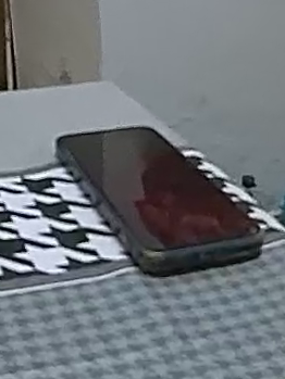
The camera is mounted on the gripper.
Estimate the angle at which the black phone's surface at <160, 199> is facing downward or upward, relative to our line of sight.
62 deg up

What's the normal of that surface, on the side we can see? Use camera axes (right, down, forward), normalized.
x=0.04, y=-0.89, z=-0.46

